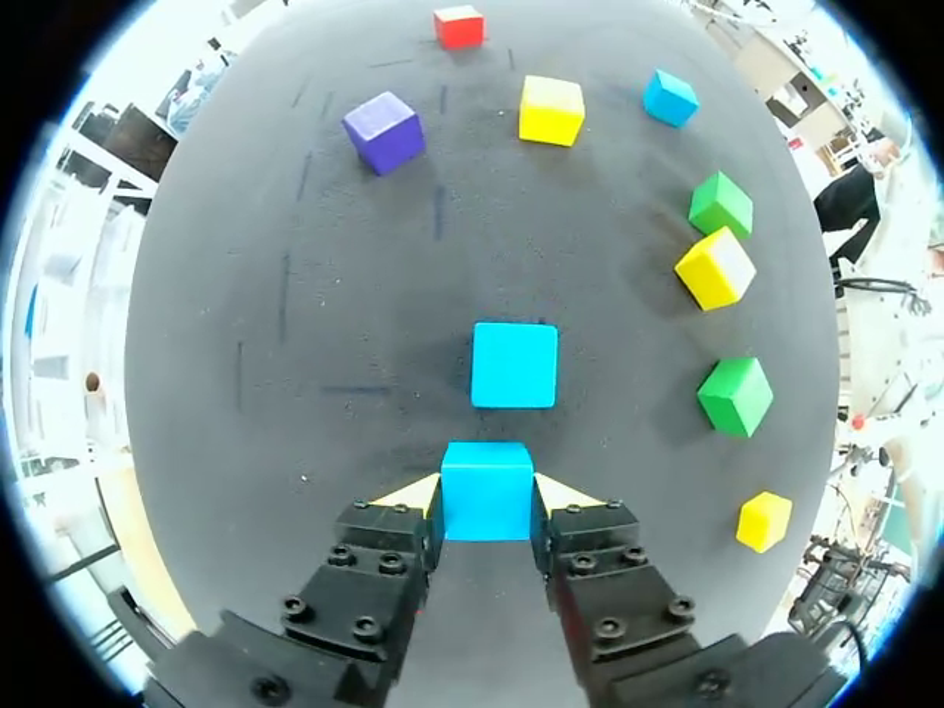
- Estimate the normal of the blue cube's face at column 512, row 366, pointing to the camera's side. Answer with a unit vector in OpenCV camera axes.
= (-0.02, -0.06, -1.00)
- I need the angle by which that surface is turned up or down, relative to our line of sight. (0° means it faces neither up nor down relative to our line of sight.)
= 1° up
